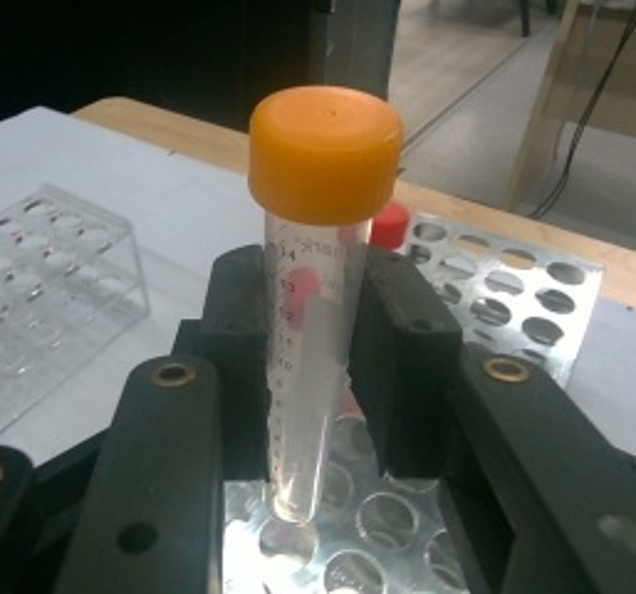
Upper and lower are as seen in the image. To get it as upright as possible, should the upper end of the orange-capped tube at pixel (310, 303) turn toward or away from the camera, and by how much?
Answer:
0°
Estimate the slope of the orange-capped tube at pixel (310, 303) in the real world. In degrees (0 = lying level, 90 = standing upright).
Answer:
89°
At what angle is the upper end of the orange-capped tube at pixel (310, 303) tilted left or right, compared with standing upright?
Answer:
1° right
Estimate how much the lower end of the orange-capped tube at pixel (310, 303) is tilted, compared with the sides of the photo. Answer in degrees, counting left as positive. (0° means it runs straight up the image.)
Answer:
4
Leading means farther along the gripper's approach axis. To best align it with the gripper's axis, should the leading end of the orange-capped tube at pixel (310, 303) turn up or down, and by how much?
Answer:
Turn it 65° up
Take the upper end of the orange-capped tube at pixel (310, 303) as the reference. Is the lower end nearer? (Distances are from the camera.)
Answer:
No
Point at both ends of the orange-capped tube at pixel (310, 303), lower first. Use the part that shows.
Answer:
(294, 521) and (325, 87)
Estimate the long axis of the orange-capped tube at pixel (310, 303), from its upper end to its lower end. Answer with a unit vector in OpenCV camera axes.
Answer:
[-0.06, 0.73, 0.68]
